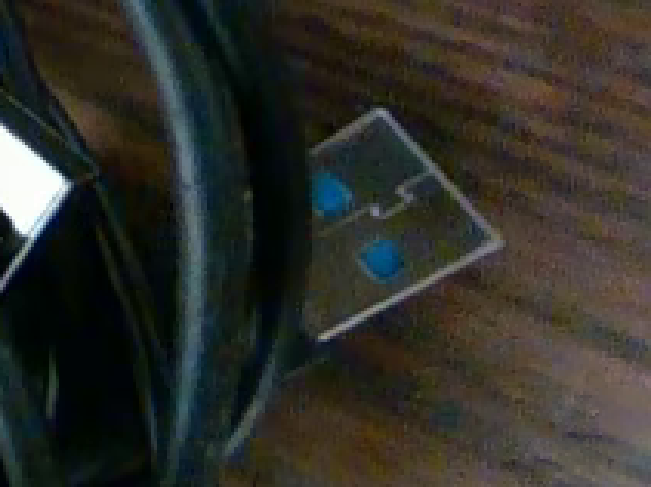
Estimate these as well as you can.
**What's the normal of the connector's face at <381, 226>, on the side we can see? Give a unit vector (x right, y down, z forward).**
[-0.04, 0.19, -0.98]

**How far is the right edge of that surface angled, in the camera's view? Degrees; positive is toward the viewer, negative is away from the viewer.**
0

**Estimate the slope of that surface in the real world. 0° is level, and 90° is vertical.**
1 degree

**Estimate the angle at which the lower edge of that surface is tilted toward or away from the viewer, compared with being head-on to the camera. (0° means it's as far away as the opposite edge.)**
10 degrees away

